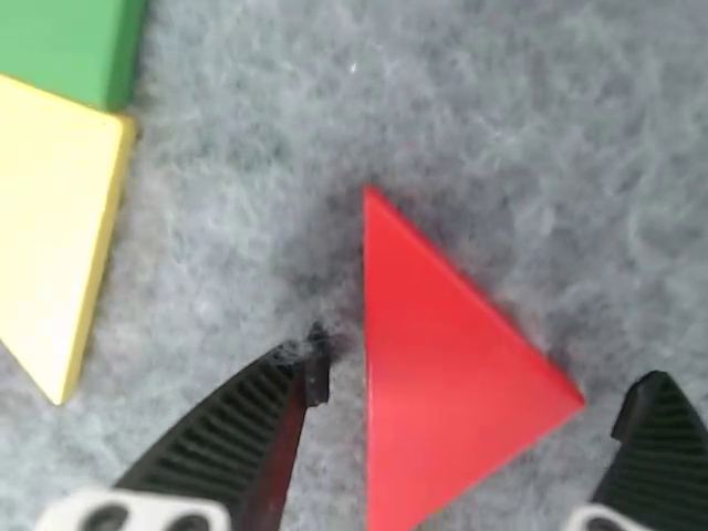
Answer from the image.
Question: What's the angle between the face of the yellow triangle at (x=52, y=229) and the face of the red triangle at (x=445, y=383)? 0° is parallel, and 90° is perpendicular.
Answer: 5°

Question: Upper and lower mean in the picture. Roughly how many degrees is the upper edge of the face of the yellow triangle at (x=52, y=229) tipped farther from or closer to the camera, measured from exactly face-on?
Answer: closer to the camera by 21°

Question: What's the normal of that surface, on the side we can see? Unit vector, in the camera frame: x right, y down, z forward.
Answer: x=0.00, y=0.38, z=-0.93

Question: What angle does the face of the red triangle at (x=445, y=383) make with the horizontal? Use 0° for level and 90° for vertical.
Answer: 2°

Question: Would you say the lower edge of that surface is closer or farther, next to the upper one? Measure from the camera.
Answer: farther

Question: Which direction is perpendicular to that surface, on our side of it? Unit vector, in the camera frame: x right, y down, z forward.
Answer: x=-0.08, y=0.38, z=-0.92

